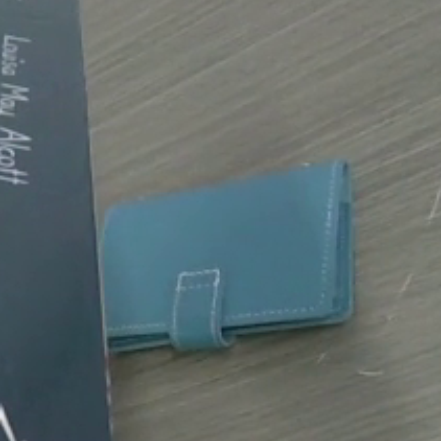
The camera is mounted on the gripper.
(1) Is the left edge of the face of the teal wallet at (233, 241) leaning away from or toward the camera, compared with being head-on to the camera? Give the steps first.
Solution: Normal (right, down, forward): (-0.29, -0.56, -0.78)
Result: Away.
